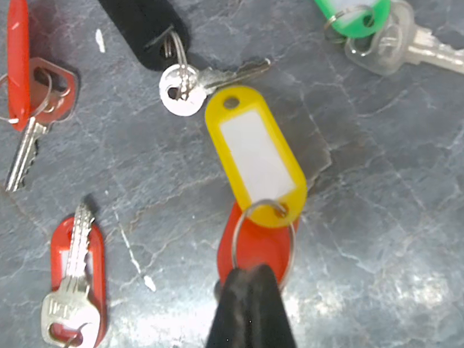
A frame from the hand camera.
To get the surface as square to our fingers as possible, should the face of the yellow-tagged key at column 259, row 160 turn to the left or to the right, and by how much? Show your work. Normal (right, down, forward): [-0.11, 0.00, -0.99]
Fingers: [0.05, -0.67, 0.74]
Result: Turn it 4 degrees right.
